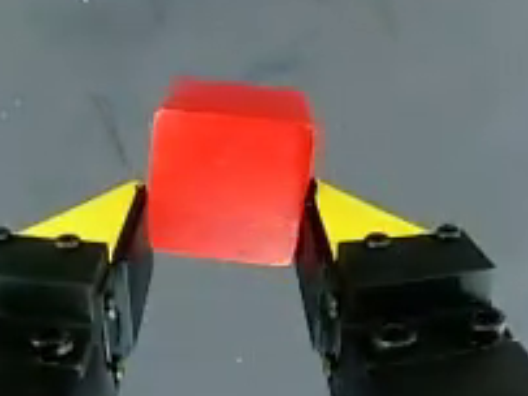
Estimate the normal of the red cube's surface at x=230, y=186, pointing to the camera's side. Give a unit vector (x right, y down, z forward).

(-0.03, 0.45, -0.89)

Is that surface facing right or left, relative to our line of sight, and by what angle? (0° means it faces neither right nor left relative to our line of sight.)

left by 6°

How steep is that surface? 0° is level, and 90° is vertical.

20°

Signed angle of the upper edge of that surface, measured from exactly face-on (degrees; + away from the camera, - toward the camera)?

-26

